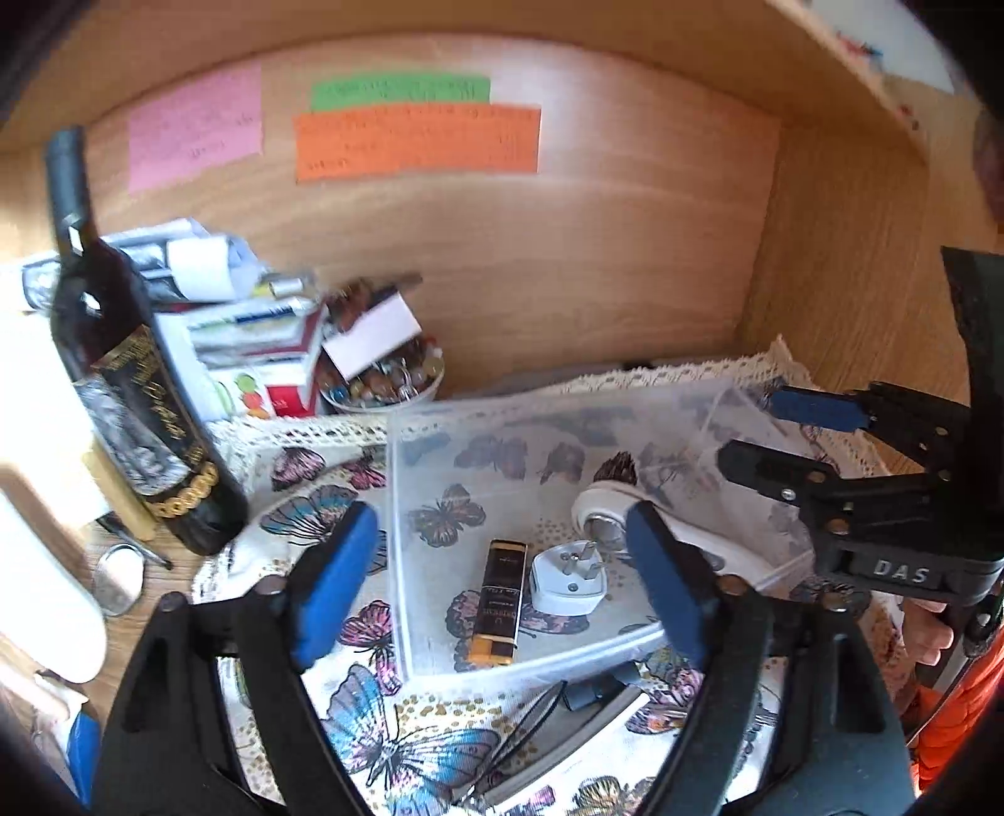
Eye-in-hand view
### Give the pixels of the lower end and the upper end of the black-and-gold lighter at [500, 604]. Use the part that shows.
[489, 666] and [509, 540]

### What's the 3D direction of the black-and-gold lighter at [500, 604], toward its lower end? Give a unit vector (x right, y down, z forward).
[-0.14, 0.61, -0.78]

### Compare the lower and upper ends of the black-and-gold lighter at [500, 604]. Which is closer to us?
the lower end

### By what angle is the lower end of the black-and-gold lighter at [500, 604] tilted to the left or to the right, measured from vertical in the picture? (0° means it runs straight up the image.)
to the left by 9 degrees

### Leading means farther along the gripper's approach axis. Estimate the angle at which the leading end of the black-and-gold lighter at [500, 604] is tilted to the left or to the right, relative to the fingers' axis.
to the right by 9 degrees

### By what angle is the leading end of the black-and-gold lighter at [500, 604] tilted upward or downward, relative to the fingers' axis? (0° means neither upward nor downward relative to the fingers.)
upward by 23 degrees

